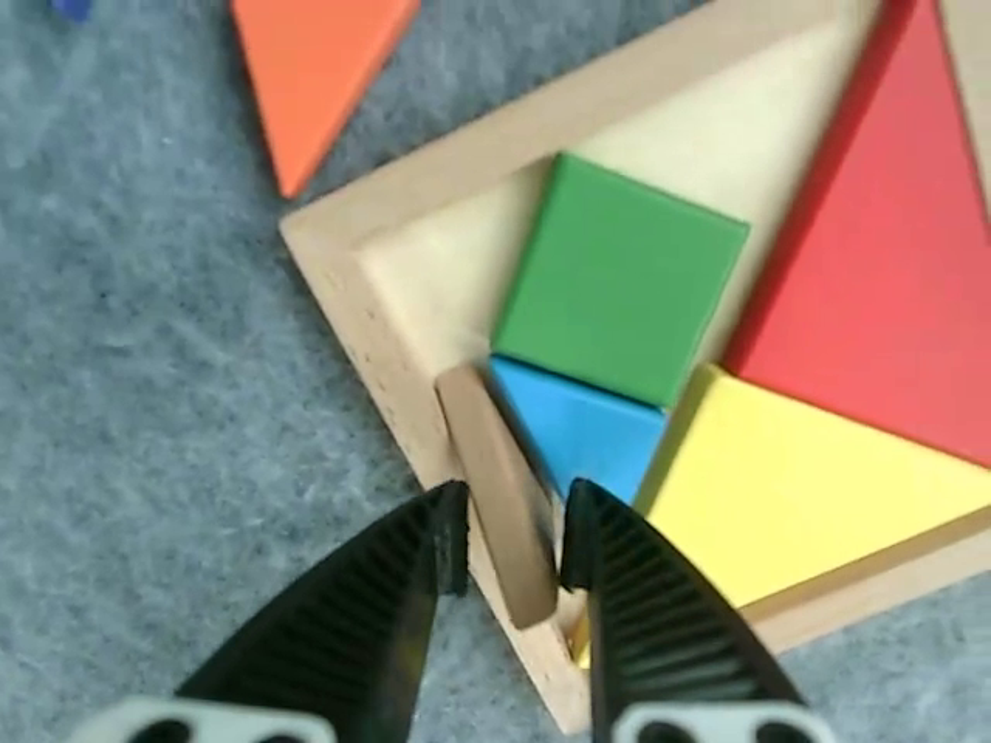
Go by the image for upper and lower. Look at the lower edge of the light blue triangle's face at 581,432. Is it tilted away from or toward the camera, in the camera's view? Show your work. Normal (right, down, forward): (0.02, 0.30, -0.95)
Result: away from the camera
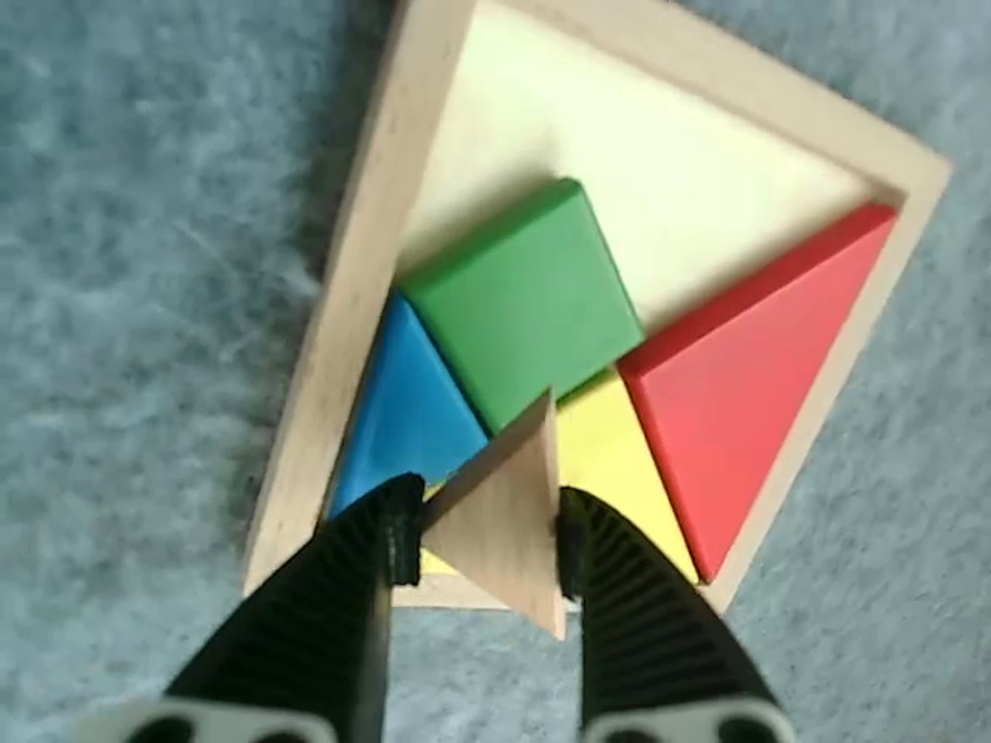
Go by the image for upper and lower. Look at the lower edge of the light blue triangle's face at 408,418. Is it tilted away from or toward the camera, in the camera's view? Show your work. Normal (right, down, forward): (0.34, 0.43, -0.84)
Result: away from the camera
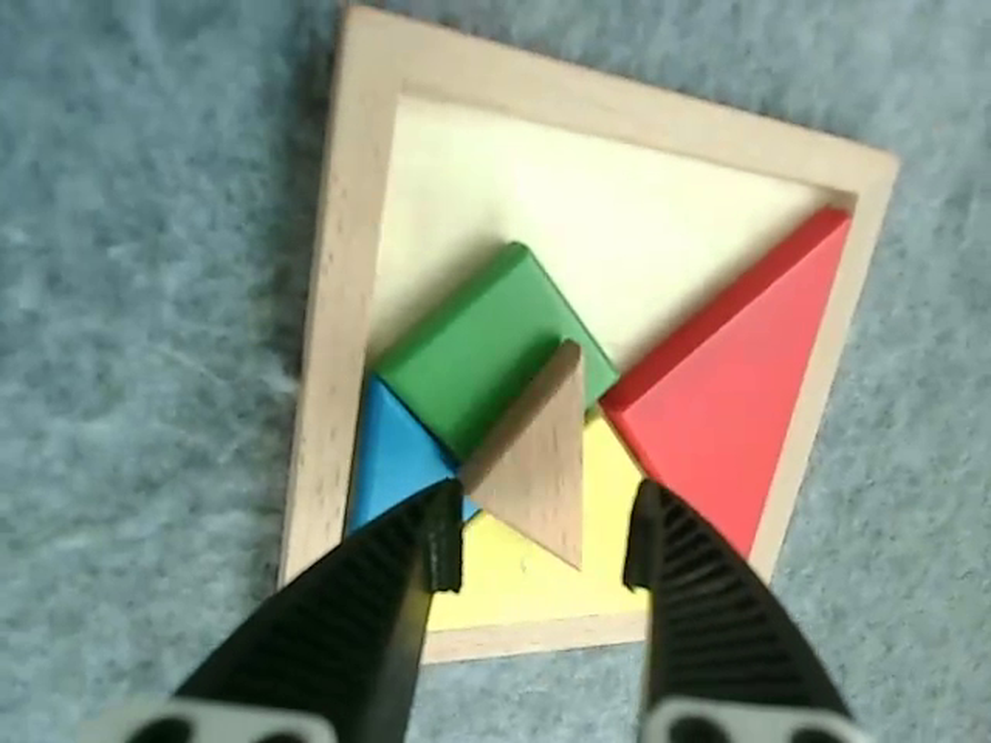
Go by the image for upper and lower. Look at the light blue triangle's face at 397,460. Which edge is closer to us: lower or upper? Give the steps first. Normal (right, down, forward): (0.38, 0.32, -0.87)
Result: the upper edge
